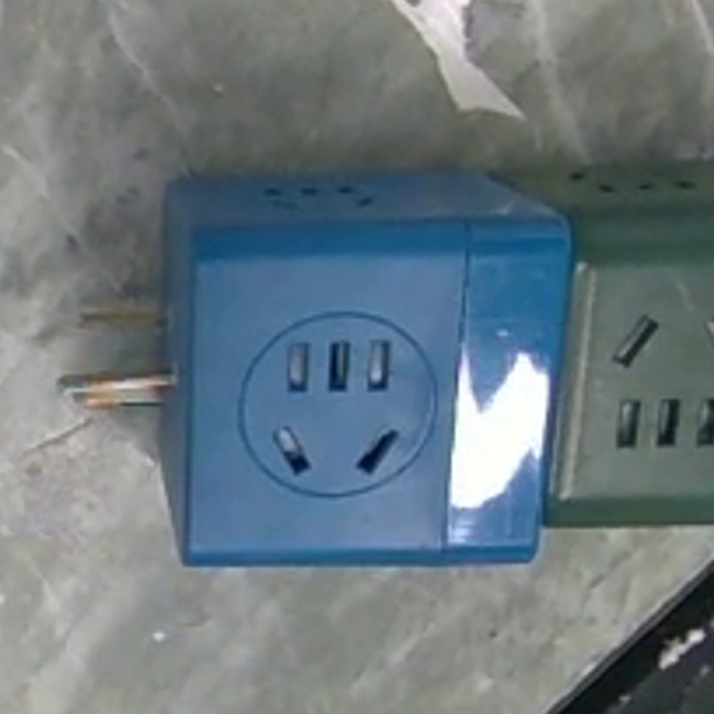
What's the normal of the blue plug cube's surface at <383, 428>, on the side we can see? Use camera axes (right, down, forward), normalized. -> (0.19, 0.25, -0.95)
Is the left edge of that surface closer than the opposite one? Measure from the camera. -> yes
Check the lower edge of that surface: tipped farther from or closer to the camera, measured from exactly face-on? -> farther from the camera
